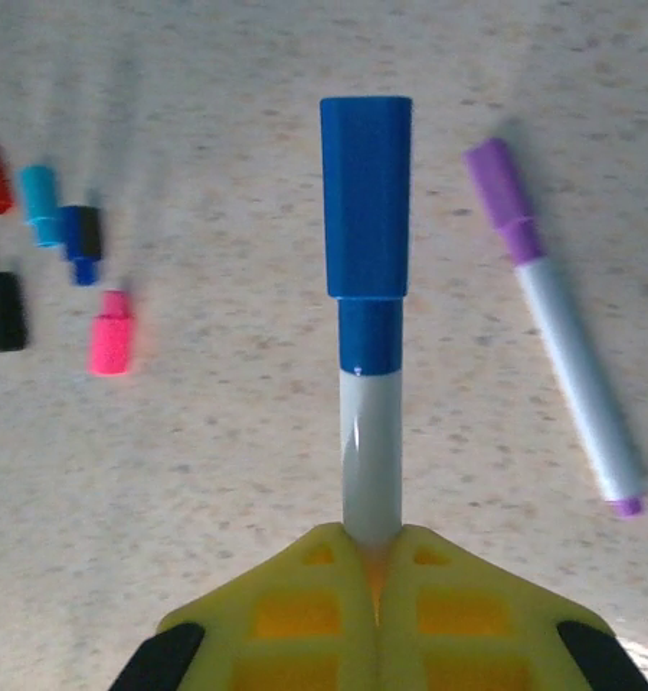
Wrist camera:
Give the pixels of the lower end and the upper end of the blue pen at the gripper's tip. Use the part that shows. (x=376, y=547) and (x=363, y=97)
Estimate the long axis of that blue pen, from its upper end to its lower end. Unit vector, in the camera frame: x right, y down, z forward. [0.05, 0.96, 0.27]
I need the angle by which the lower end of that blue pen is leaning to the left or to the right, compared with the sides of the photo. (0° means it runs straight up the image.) 2° to the right
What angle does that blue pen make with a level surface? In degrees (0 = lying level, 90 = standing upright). 11°
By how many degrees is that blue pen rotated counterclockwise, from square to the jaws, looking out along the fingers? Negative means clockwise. 1
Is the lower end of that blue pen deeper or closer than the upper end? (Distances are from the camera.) Deeper
